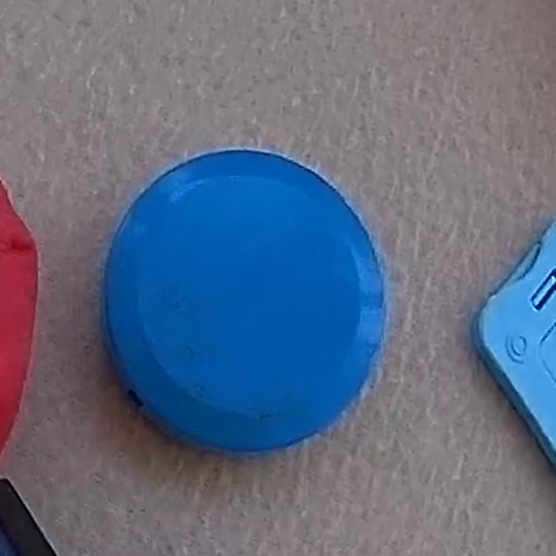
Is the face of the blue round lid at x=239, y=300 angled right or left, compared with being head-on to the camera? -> Right
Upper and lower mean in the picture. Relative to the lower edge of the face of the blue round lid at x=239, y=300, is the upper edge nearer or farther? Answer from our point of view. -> Farther
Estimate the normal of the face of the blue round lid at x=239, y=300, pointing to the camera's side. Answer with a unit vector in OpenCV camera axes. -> [0.23, -0.25, -0.94]
